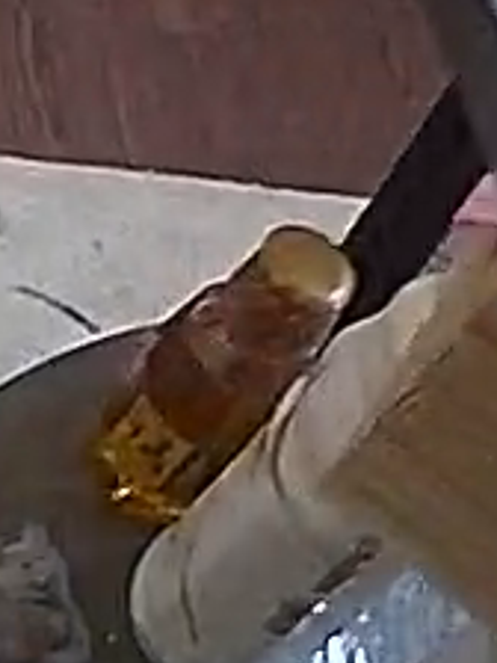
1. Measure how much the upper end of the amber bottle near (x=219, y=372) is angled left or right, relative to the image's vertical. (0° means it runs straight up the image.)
right by 39 degrees
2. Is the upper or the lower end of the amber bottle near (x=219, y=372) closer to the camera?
the upper end
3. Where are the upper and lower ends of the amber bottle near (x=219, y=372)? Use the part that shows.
(x=326, y=234) and (x=109, y=507)
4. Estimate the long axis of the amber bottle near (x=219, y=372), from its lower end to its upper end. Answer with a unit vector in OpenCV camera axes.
(0.51, -0.63, -0.59)
